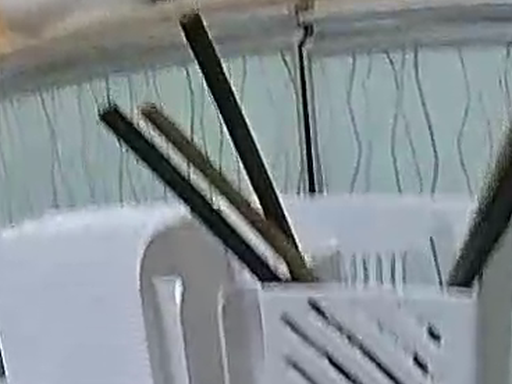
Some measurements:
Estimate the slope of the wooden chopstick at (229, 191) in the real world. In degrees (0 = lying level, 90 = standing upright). 53°
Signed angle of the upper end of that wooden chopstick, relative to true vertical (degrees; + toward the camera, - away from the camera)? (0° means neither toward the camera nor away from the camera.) 7
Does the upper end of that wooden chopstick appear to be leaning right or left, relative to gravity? left
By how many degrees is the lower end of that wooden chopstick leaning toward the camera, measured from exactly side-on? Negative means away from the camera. -12
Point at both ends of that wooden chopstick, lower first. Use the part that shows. (314, 278) and (143, 106)
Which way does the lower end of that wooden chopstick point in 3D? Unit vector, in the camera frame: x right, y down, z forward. x=0.67, y=0.71, z=0.23
